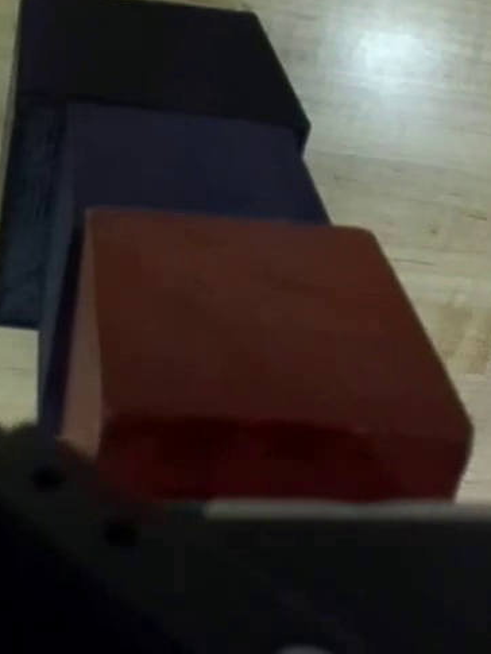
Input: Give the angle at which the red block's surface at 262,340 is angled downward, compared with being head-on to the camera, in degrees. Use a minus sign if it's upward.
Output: -51
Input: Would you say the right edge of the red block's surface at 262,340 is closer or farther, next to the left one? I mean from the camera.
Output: Farther.
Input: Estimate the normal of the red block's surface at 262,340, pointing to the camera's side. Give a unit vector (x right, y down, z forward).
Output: x=0.19, y=-0.77, z=-0.61
